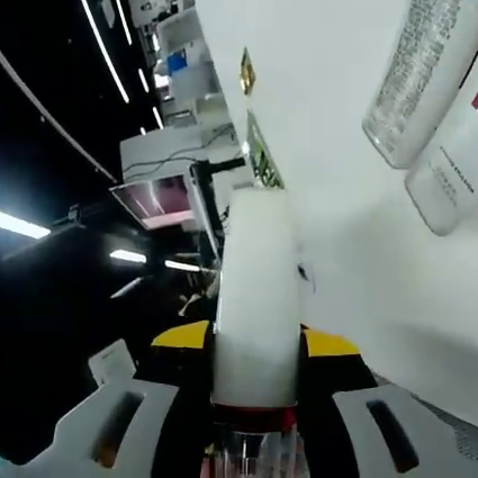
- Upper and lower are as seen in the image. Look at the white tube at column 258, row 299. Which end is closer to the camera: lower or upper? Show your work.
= Ends: upper column 262, row 189; lower column 253, row 408
Axis, lower to upper (right, down, forward): x=0.08, y=-0.83, z=0.56
Result: Lower.
